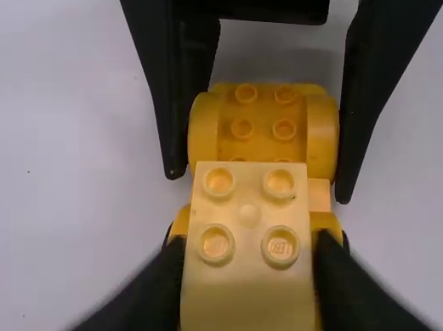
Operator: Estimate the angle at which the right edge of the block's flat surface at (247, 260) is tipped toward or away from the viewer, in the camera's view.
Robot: 3 degrees toward
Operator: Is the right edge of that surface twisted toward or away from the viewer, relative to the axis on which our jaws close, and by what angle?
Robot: 2 degrees toward
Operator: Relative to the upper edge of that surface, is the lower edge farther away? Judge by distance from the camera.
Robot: no
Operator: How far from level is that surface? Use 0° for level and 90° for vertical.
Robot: 5 degrees
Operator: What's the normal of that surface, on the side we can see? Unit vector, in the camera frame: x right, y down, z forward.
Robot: x=-0.11, y=-0.43, z=-0.89
